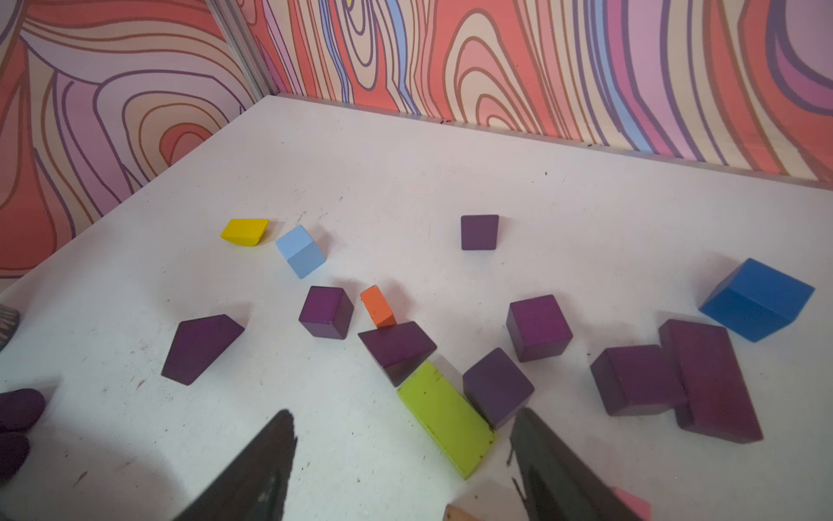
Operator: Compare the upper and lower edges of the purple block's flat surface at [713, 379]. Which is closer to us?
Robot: Lower.
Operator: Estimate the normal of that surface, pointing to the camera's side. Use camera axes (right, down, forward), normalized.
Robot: [-0.13, -0.59, -0.79]
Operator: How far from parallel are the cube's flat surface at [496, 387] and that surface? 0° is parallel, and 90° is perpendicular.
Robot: 4 degrees.
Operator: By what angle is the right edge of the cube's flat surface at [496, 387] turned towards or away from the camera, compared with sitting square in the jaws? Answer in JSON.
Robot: {"direction": "towards", "degrees": 11}
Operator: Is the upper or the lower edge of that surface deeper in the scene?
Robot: Upper.
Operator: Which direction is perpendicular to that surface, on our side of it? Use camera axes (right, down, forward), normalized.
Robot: [-0.14, -0.54, -0.83]
